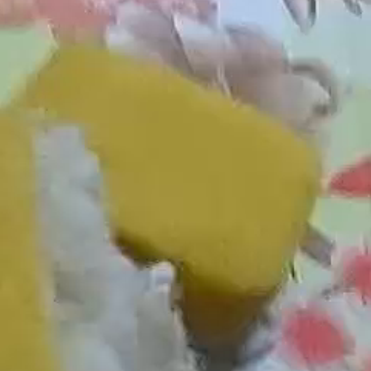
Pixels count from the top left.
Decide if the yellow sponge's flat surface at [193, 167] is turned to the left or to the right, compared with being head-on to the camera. to the right
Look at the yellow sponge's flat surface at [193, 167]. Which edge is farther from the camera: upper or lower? the upper edge
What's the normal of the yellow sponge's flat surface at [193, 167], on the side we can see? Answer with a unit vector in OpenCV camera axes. [0.28, -0.61, -0.74]
